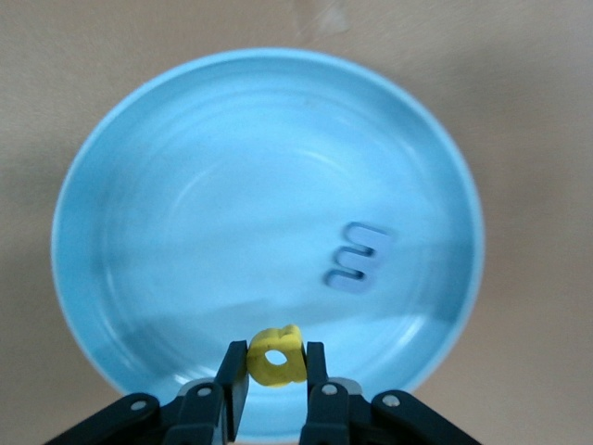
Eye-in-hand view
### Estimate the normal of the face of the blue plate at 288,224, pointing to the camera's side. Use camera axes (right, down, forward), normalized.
x=0.06, y=0.29, z=-0.95

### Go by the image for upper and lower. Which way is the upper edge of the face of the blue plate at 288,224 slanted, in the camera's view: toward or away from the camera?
toward

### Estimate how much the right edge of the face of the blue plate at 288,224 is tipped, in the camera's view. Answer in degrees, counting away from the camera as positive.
2

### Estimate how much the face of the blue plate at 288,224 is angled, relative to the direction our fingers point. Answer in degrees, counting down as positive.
13

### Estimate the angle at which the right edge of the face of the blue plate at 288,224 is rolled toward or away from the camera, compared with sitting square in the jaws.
3° away

